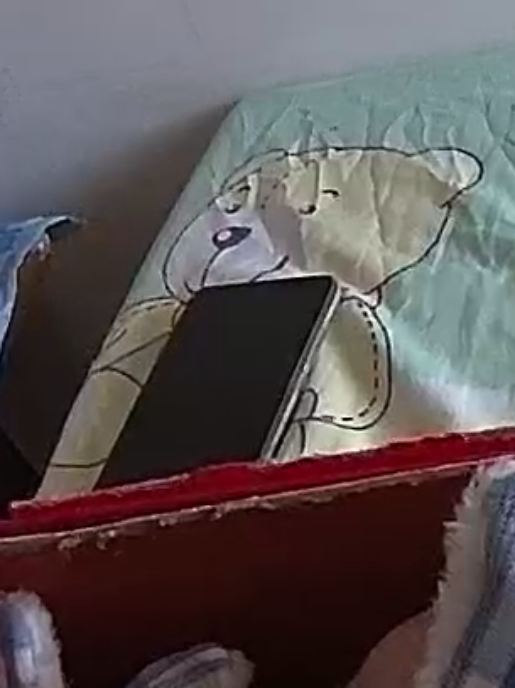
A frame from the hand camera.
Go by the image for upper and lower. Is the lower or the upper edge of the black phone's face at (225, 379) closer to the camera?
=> the lower edge
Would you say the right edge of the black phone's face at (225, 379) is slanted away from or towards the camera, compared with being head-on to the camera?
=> towards the camera
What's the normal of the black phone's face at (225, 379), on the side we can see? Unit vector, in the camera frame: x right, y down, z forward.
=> [-0.35, -0.74, -0.58]
